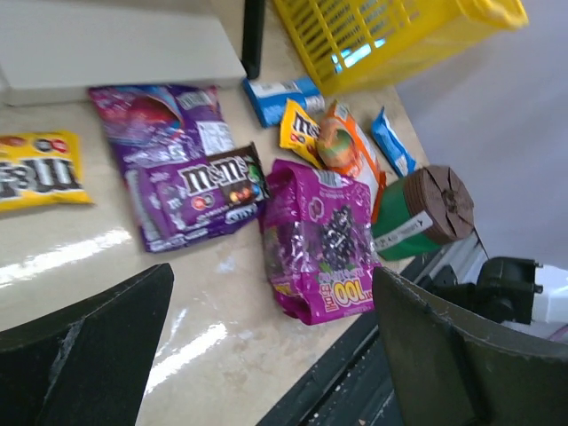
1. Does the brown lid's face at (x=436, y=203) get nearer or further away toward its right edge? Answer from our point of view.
Further away
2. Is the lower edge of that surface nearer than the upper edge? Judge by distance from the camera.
Yes
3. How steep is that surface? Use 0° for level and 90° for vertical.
8 degrees
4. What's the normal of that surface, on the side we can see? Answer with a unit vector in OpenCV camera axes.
[0.52, -0.30, -0.80]
